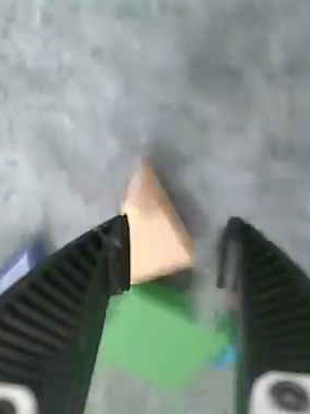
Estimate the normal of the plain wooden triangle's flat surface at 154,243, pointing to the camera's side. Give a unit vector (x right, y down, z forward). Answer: x=-0.06, y=0.52, z=-0.85
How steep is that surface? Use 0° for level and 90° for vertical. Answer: 3°
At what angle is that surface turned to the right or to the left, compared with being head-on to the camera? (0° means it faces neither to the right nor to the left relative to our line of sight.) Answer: 4° to the left
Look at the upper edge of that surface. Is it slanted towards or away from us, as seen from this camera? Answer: Towards us
